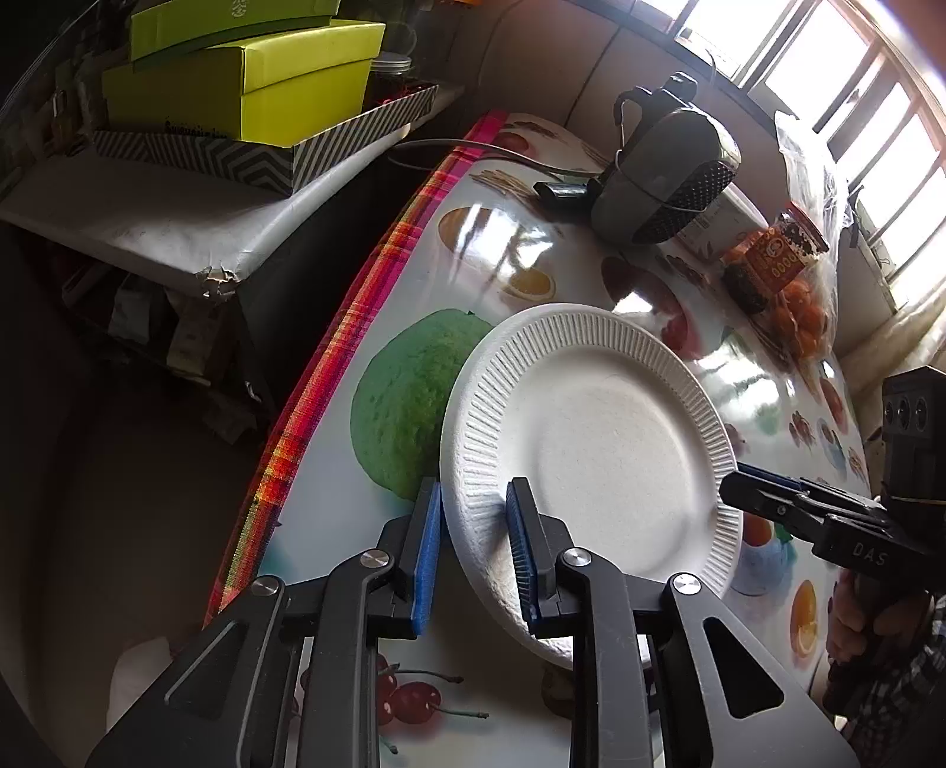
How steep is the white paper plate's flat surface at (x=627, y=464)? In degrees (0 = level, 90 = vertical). 2 degrees.
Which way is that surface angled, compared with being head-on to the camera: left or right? Right.
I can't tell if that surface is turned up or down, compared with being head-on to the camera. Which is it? Up.
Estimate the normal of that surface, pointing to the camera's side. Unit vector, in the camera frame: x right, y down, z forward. x=0.32, y=-0.43, z=-0.84
